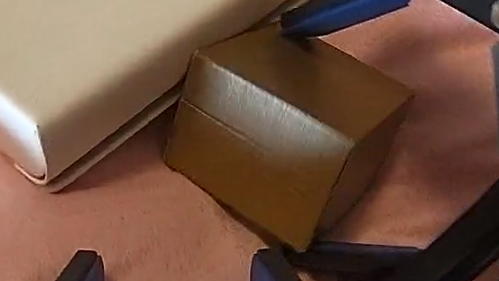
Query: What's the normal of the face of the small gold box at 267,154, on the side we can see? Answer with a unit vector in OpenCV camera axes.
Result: [-0.57, 0.24, -0.79]
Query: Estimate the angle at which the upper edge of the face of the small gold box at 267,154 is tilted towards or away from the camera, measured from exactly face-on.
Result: 18 degrees towards
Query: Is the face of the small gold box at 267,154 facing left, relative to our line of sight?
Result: yes
